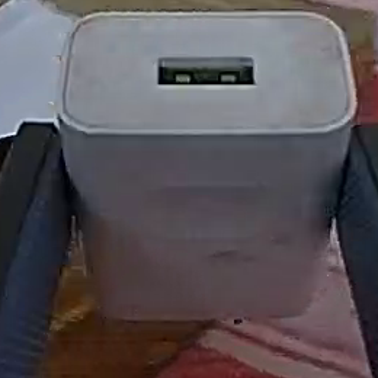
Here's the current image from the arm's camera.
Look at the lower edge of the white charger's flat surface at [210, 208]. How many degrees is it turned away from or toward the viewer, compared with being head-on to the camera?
Away from the viewer by 44 degrees.
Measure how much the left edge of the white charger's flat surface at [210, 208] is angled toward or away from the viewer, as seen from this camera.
Away from the viewer by 2 degrees.
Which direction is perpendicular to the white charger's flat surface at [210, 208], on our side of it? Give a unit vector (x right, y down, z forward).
x=-0.04, y=0.68, z=-0.73
